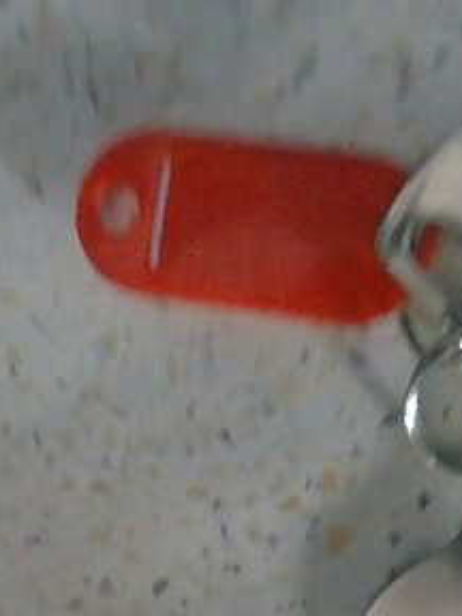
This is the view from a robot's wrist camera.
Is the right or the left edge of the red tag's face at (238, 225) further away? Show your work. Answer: Normal (right, down, forward): (-0.22, 0.03, -0.98)
Result: left
